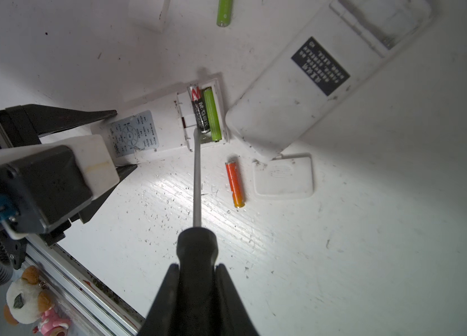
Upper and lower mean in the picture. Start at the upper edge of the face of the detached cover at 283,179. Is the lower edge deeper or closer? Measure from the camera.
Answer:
Deeper.
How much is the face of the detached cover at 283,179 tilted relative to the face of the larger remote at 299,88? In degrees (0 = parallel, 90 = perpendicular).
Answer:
2°.
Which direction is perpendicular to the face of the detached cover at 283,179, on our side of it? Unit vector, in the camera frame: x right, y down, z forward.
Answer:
x=-0.15, y=0.20, z=-0.97
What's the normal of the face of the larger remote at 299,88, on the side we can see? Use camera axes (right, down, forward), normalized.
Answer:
x=-0.17, y=0.22, z=-0.96
